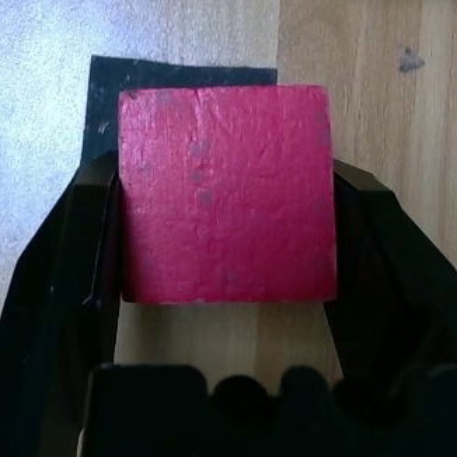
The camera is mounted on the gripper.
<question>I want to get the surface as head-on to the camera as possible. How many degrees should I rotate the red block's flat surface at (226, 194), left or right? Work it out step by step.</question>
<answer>Normal (right, down, forward): [0.06, 0.09, -0.99]
Result: turn it left by 3°</answer>
